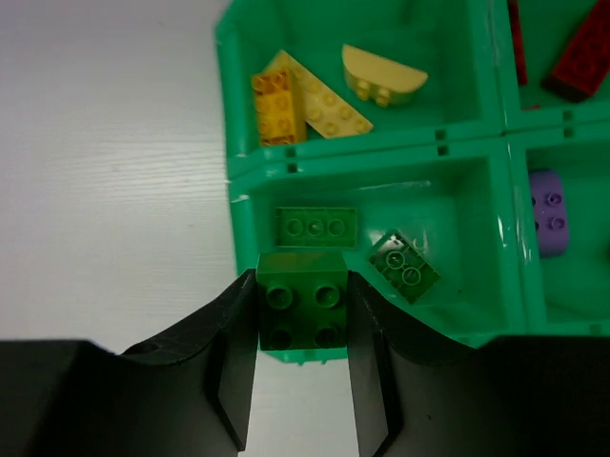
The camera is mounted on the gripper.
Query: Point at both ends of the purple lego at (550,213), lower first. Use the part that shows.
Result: (556,256) and (543,169)
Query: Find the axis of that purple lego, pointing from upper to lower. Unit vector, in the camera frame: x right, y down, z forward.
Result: (0.13, 0.99, -0.01)
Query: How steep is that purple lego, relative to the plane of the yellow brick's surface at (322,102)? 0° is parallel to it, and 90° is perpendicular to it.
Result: 2°
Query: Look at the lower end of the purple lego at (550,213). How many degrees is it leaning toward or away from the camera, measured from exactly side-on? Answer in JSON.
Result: {"direction": "away", "degrees": 2}
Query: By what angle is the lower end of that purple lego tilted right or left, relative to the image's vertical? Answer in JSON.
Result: {"direction": "right", "degrees": 8}
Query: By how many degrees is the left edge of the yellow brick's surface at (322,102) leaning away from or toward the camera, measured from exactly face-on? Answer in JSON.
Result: {"direction": "away", "degrees": 4}
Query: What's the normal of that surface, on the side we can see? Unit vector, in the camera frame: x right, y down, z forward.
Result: (-0.10, -0.02, -0.99)
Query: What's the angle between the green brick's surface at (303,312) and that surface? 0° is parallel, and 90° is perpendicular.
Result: 16°
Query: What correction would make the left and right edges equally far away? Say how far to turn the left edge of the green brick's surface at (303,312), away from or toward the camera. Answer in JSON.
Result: {"turn": "away", "degrees": 1}
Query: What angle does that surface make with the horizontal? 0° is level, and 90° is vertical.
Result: 16°
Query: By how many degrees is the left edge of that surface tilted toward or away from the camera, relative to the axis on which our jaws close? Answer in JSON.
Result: {"direction": "toward", "degrees": 2}
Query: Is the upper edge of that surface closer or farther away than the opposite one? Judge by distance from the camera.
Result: closer
